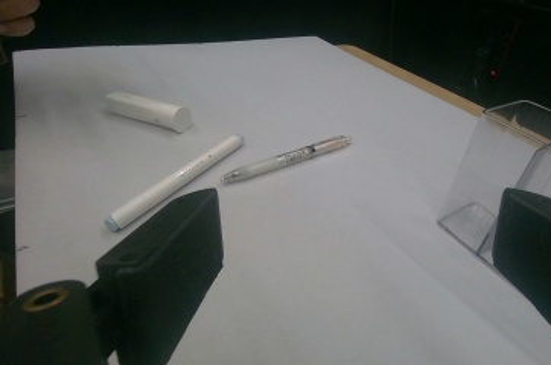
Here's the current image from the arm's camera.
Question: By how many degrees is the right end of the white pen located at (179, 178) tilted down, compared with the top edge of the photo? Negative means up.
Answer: -34

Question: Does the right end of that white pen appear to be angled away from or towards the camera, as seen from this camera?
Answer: away from the camera

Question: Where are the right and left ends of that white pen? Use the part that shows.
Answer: (241, 137) and (107, 226)

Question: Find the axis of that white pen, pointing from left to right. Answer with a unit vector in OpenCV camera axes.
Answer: x=0.52, y=-0.51, z=0.69

